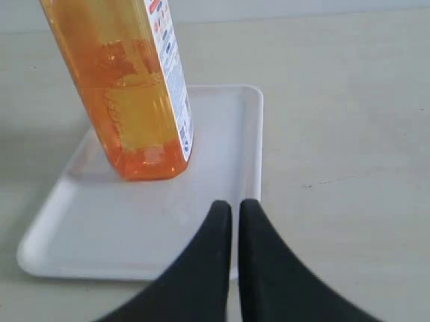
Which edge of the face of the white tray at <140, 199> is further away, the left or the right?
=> left
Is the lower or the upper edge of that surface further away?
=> upper
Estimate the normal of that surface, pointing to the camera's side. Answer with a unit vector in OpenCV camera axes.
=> x=-0.12, y=-0.72, z=-0.68
